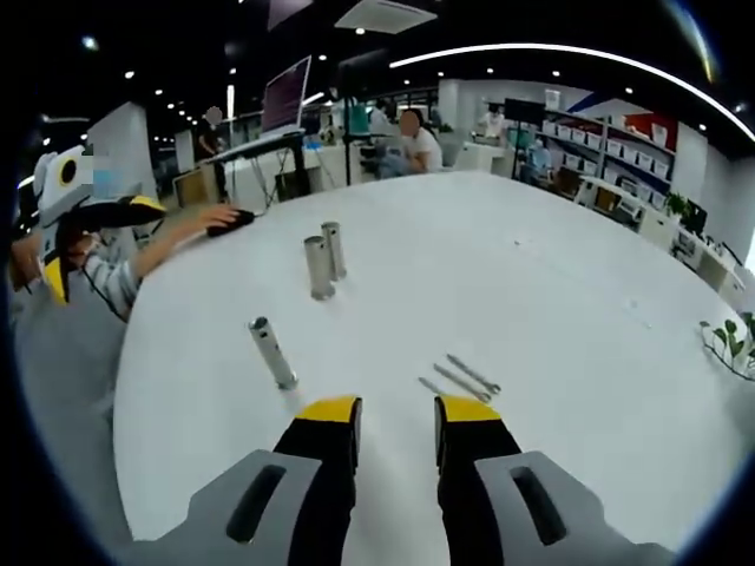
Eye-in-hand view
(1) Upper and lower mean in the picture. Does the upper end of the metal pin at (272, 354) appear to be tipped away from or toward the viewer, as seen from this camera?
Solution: Toward
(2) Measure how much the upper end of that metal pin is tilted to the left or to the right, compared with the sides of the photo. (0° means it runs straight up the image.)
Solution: 27 deg left
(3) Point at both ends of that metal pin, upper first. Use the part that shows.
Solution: (255, 319) and (291, 388)
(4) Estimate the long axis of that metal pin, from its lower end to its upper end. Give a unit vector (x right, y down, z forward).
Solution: [-0.04, -0.82, -0.57]
